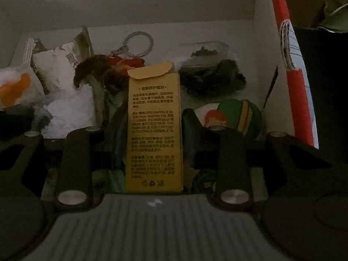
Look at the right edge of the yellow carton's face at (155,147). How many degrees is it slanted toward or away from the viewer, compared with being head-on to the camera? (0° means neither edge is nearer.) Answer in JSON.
{"direction": "toward", "degrees": 10}
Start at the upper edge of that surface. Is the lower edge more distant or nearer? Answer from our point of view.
Nearer.
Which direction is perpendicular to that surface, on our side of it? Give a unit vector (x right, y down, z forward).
[-0.11, -0.40, -0.91]
